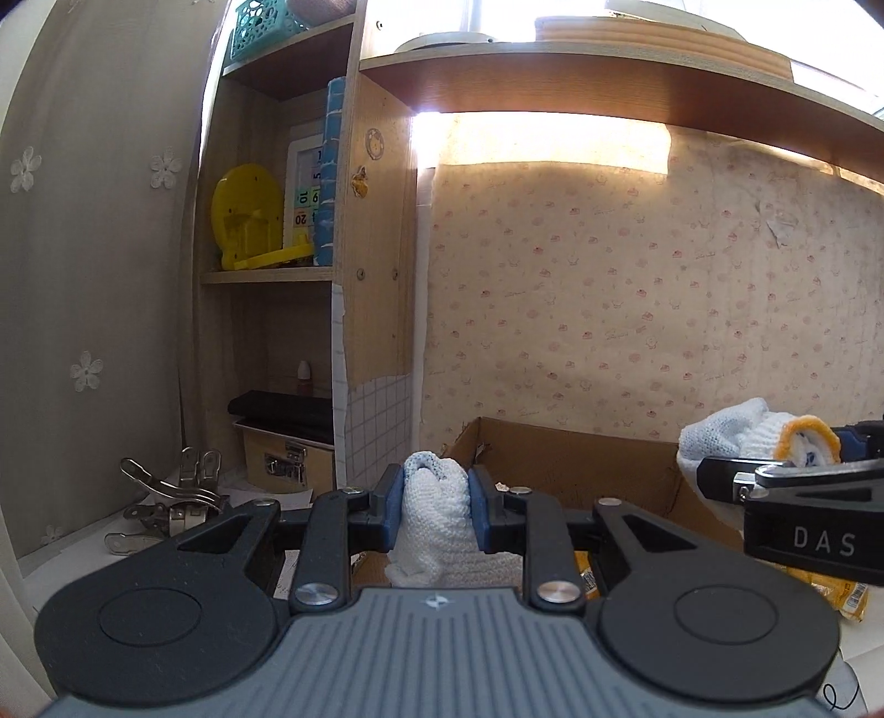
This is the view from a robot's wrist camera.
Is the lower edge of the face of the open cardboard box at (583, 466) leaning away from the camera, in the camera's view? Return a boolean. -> true
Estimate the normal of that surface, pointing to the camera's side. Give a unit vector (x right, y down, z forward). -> [-0.29, 0.16, -0.94]
